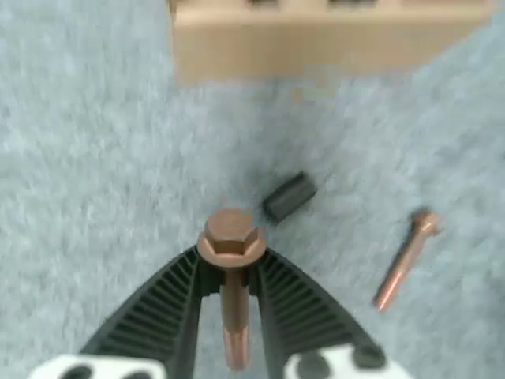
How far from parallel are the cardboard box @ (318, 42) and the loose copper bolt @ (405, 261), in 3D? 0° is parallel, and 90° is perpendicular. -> 49°.
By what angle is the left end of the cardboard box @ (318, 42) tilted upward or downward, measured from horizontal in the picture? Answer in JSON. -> {"direction": "down", "degrees": 2}
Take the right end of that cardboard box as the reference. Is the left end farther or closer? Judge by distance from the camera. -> Closer.
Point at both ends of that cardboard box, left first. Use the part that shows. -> (170, 49) and (489, 36)
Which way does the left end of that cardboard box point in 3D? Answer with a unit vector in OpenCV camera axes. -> [-0.98, 0.11, -0.17]
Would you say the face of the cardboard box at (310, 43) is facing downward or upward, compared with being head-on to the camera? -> Down.
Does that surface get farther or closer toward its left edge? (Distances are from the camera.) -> Closer.
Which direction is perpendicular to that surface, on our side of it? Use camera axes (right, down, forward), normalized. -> [0.13, 0.98, -0.12]
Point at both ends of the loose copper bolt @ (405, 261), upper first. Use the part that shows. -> (433, 212) and (377, 309)
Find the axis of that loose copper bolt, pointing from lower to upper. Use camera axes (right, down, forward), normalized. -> [0.55, -0.82, 0.14]
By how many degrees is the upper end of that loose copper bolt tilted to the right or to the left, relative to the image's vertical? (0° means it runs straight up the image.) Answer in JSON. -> {"direction": "right", "degrees": 30}
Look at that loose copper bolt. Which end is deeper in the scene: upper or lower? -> The upper end.
